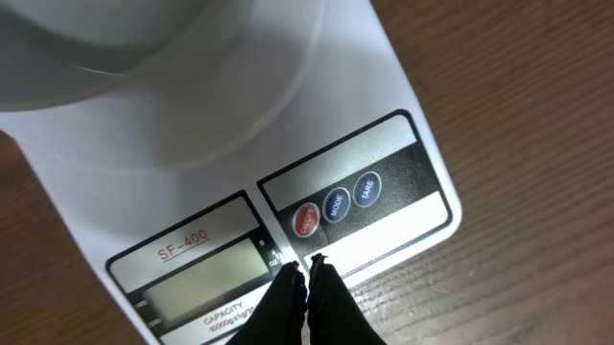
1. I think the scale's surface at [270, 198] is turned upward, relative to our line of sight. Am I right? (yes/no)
no
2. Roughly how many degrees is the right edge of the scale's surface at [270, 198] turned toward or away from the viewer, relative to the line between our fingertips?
4° away from the viewer
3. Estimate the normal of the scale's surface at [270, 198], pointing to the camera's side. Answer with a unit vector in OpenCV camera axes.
[0.05, 0.17, -0.98]
